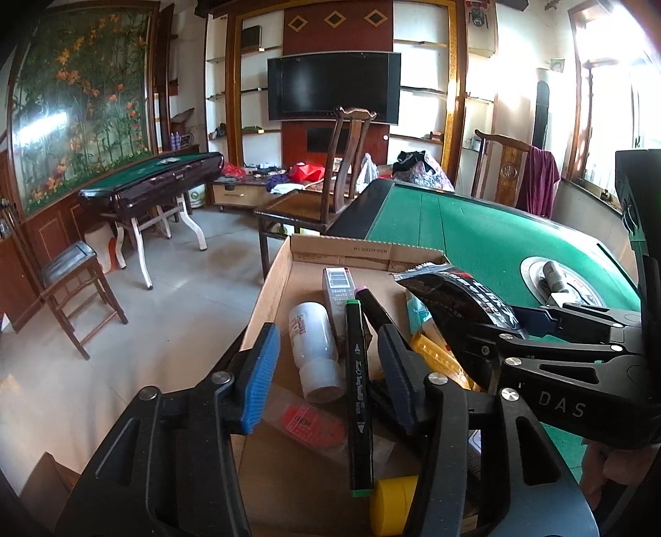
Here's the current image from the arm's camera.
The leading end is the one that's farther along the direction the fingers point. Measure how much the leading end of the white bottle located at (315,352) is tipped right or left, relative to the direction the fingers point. 13 degrees left
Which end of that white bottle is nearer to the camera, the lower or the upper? the lower end
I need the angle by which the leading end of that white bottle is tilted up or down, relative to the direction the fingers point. 28 degrees up
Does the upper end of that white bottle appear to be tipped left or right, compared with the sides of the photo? left
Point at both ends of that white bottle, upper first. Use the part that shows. (305,302) and (327,402)
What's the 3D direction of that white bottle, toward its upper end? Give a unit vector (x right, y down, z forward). [-0.22, -0.67, 0.71]
